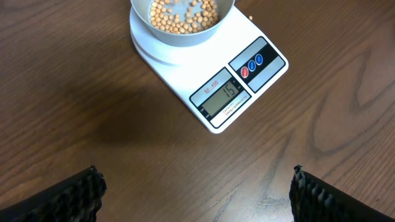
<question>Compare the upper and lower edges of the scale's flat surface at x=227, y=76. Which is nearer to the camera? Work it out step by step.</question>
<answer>Normal (right, down, forward): x=0.11, y=-0.14, z=-0.98
Result: The lower edge.</answer>
